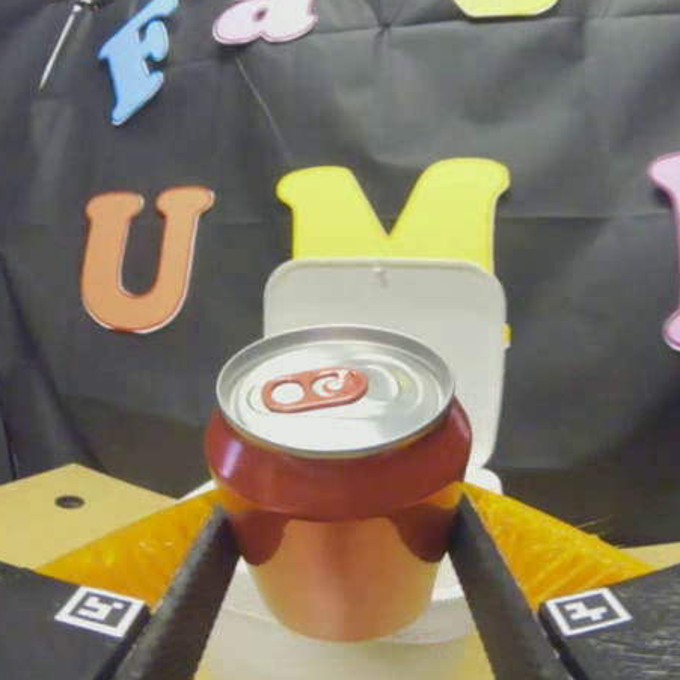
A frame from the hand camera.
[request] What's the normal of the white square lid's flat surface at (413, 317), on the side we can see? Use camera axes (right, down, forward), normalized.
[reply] [-0.28, 0.14, -0.95]
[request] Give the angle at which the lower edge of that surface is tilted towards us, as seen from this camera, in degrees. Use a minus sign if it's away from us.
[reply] -5
